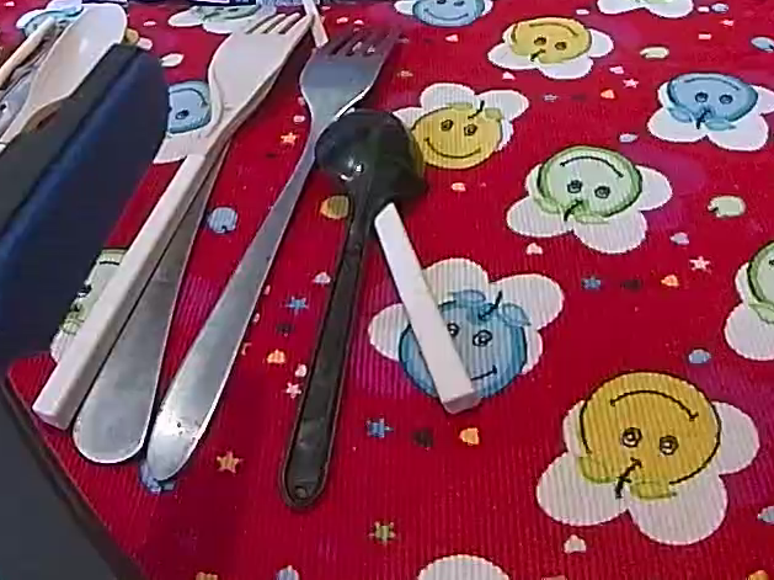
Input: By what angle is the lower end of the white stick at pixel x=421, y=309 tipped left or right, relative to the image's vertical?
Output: Right by 22 degrees.
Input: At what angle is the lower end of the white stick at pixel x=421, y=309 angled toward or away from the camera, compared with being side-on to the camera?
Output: Toward the camera by 39 degrees.
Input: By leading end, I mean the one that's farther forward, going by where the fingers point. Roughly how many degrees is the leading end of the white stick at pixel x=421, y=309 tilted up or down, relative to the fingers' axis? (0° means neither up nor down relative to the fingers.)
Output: 0 degrees.
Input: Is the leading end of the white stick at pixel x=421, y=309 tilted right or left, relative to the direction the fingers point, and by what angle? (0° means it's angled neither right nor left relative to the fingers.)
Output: Left by 19 degrees.
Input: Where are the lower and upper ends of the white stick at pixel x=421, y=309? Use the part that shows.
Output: x=464, y=410 and x=381, y=206
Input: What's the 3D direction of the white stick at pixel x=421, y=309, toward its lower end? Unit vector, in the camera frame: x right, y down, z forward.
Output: (0.23, 0.72, -0.65)
